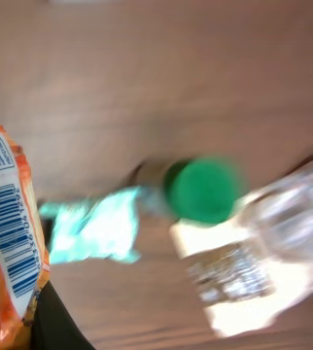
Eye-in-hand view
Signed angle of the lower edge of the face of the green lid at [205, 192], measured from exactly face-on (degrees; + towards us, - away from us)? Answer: -5
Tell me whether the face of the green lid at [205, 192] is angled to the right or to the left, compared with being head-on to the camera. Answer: right
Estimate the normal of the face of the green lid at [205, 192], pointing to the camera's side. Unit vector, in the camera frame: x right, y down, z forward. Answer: [0.50, 0.03, -0.87]
